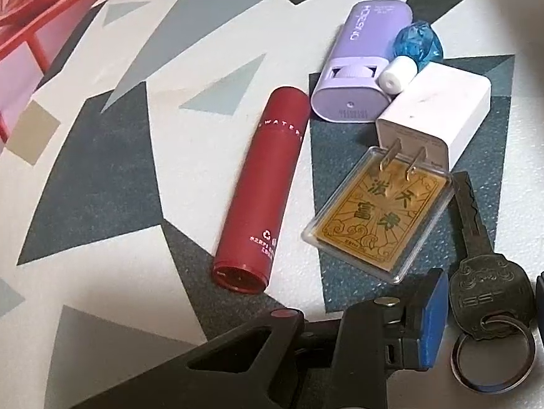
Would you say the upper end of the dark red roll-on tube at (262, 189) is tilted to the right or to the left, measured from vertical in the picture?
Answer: right
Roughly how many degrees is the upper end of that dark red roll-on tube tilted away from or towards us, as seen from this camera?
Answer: 33 deg away
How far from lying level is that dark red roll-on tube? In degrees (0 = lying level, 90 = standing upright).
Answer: 4 deg
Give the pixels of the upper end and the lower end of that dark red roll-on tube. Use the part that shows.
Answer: (295, 88) and (236, 291)
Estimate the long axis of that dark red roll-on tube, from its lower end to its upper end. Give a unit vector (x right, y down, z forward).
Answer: [0.24, -0.83, 0.50]
